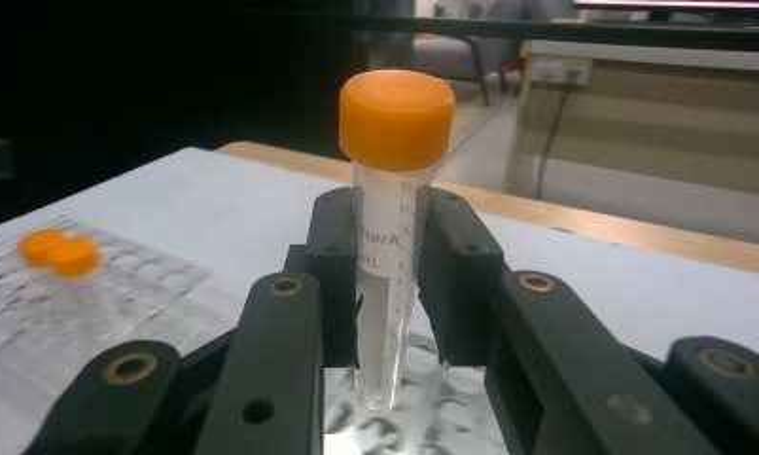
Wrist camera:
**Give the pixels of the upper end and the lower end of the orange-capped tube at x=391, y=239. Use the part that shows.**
x=405, y=71 and x=377, y=411

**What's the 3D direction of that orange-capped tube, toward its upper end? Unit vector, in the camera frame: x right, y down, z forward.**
[0.04, -0.74, -0.67]

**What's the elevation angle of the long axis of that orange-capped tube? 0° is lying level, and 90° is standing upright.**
79 deg

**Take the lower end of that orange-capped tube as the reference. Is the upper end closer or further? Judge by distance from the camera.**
Closer

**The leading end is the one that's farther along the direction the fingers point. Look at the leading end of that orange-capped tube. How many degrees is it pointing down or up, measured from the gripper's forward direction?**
66 deg down

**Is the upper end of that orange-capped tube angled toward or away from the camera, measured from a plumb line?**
Toward the camera

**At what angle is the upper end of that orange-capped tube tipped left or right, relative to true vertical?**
2 deg right

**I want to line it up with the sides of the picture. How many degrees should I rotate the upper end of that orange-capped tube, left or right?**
Turn it 5 deg left

